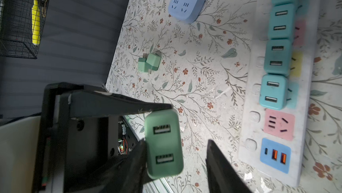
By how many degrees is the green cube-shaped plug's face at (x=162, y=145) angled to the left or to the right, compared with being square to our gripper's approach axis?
4 degrees right.
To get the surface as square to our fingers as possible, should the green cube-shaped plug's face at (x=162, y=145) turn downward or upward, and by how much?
Turn it 39 degrees down.
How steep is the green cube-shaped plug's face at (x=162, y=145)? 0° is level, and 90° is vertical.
45 degrees.
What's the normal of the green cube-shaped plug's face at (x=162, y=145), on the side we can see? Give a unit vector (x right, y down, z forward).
(0.02, -0.04, -1.00)
